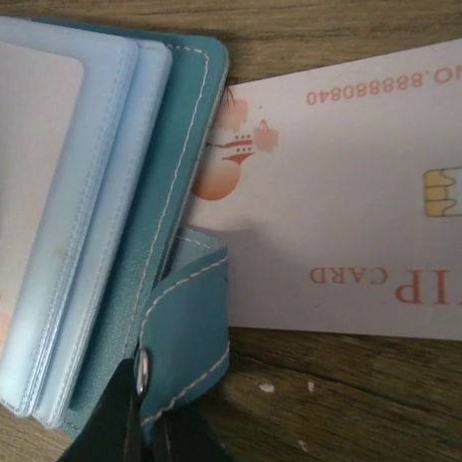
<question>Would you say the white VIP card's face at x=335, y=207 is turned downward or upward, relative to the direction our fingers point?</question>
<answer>Up</answer>
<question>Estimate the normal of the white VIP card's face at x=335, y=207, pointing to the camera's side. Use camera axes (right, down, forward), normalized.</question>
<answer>[-0.22, 0.00, -0.98]</answer>
